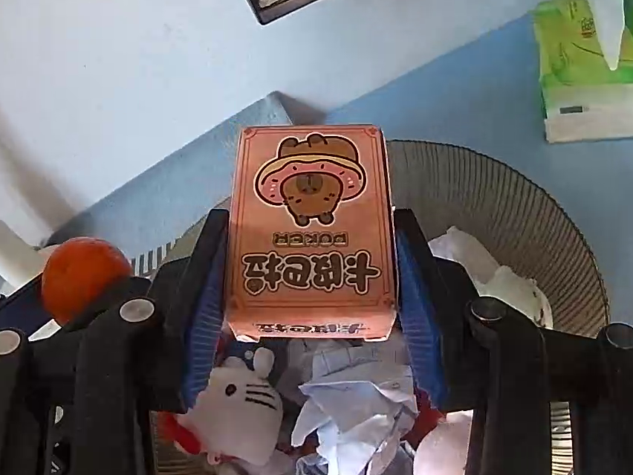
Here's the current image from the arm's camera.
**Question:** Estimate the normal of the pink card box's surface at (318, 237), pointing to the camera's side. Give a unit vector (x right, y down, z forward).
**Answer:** (-0.03, -0.34, -0.94)

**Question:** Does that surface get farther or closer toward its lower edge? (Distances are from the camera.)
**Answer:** closer

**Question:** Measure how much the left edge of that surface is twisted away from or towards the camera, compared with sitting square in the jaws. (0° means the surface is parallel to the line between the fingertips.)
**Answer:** away by 3°

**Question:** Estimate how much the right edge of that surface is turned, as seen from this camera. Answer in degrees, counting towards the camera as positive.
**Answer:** 1

